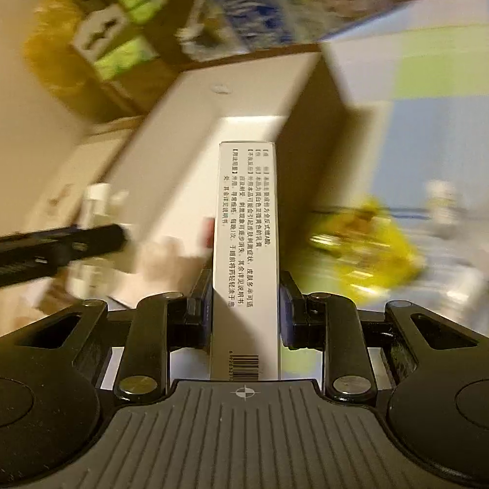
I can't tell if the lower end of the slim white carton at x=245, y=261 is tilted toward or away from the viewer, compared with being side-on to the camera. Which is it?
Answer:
toward
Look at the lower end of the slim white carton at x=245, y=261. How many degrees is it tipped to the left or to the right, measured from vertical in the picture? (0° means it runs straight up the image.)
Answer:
left by 2 degrees
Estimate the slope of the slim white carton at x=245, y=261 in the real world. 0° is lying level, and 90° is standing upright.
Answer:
11 degrees
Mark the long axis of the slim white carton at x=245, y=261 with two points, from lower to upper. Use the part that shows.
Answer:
x=241, y=382 and x=249, y=140
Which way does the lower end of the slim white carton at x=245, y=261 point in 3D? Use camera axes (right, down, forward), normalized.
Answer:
(-0.03, 0.95, -0.32)
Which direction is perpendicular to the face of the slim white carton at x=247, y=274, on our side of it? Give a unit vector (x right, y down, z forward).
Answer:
(0.00, -0.32, -0.95)
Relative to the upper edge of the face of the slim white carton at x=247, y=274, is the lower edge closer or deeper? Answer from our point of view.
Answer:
closer
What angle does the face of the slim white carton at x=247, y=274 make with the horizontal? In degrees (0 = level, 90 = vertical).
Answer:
32 degrees
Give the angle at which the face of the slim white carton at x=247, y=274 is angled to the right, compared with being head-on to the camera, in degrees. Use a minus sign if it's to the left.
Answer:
0
